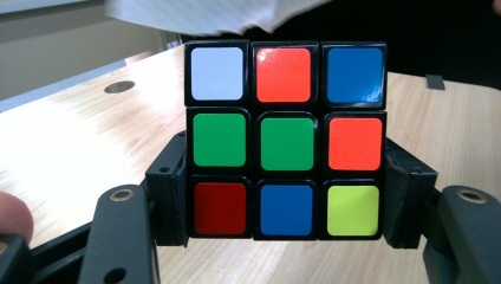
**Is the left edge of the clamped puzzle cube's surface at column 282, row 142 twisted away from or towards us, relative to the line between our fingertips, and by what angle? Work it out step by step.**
Normal (right, down, forward): x=-0.05, y=0.10, z=-0.99
Line between the fingertips: x=1.00, y=0.00, z=0.00
Result: 3° away from us

